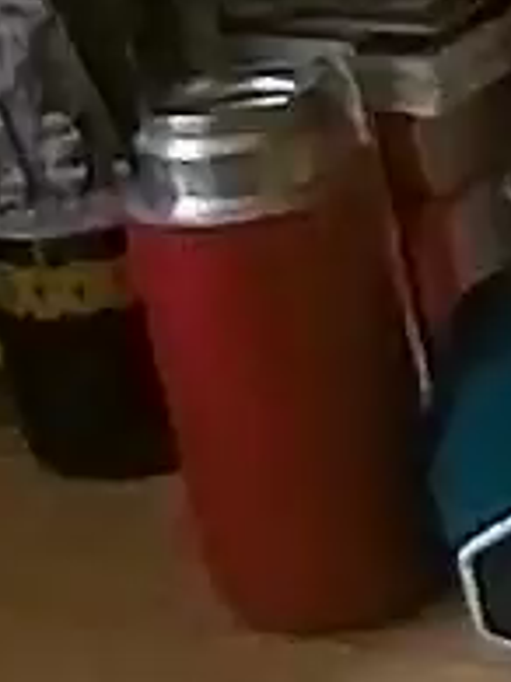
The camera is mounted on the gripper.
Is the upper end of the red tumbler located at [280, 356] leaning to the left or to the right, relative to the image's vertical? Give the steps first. Ends: upper [230, 77]; lower [337, 633]
Result: left
